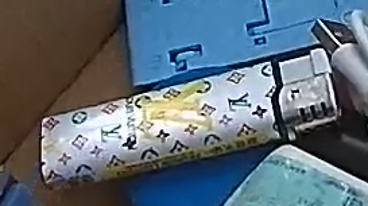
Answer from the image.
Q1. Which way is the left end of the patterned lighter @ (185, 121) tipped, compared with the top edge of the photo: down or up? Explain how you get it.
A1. Ends: left (36, 157); right (334, 82)
Result: Down.

